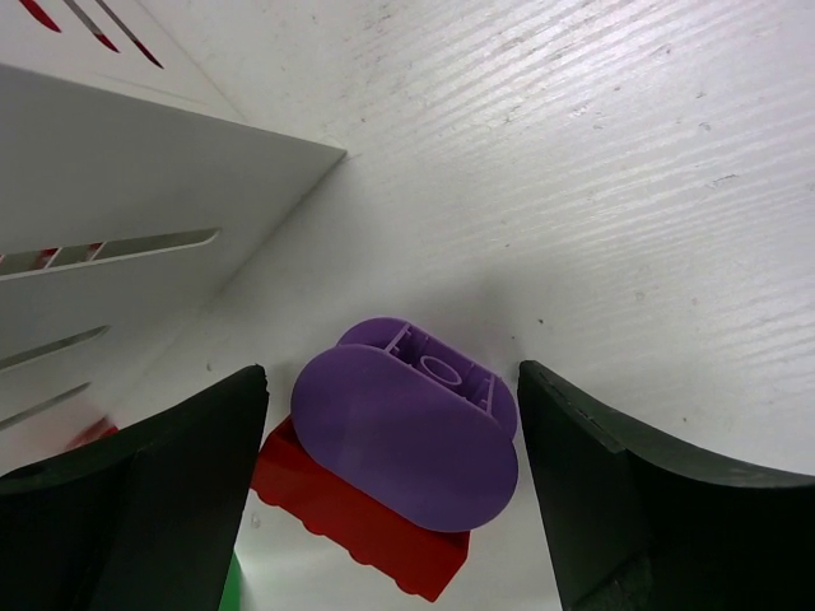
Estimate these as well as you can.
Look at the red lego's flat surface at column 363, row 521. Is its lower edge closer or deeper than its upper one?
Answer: deeper
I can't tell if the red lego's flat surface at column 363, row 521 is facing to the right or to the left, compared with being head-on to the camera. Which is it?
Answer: left
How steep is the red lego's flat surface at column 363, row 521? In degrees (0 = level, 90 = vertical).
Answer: 3 degrees
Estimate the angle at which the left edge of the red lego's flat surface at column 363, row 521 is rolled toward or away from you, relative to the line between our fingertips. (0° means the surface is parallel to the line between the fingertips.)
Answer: 9 degrees away
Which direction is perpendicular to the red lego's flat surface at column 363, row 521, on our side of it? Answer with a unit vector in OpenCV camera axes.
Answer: (-0.16, 0.22, -0.96)
